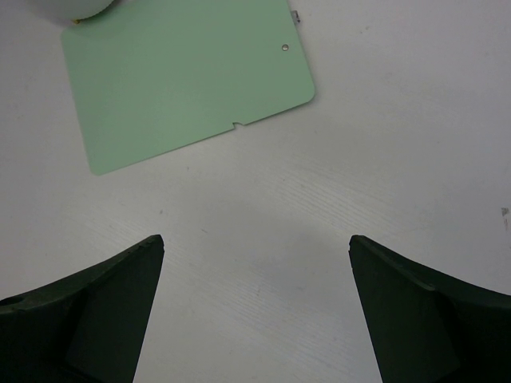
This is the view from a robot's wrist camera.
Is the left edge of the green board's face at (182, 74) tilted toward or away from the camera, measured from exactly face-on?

Away.

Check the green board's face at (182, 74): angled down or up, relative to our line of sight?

Up.

